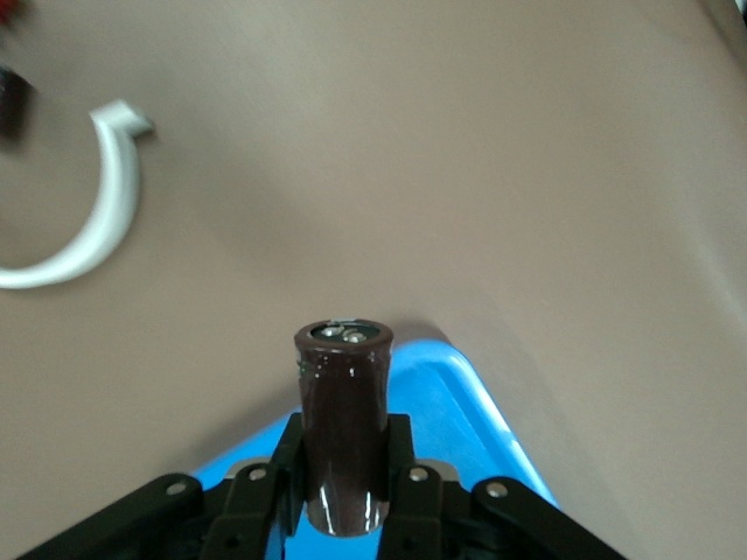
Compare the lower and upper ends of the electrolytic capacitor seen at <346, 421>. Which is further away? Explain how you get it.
Ends: upper <344, 319>; lower <348, 537>
Axis, lower to upper (right, down, forward): [0.00, -0.98, -0.19]
Result: Lower
